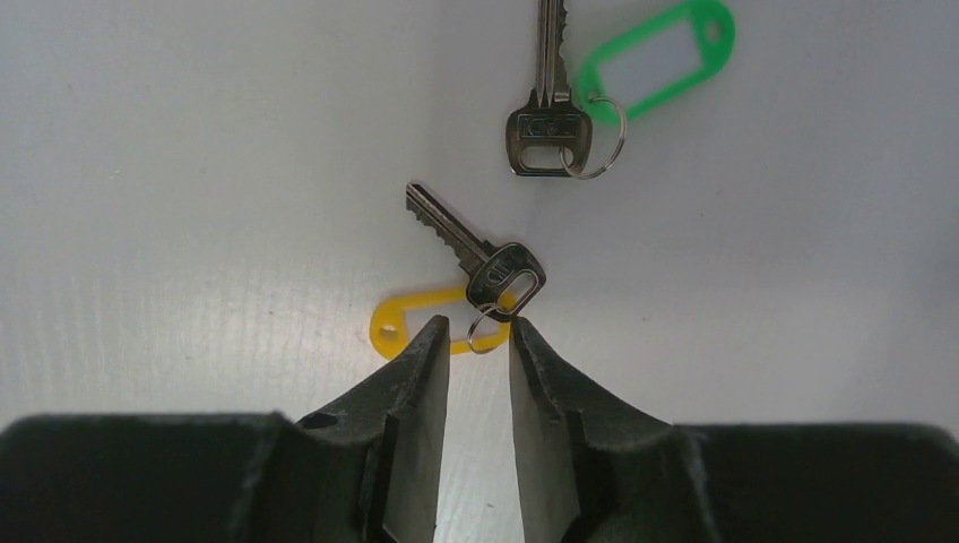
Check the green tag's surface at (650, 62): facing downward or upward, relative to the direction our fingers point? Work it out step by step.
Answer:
Normal (right, down, forward): [0.11, 0.30, -0.95]
Fingers: [0.00, -0.78, 0.63]
Result: Upward.
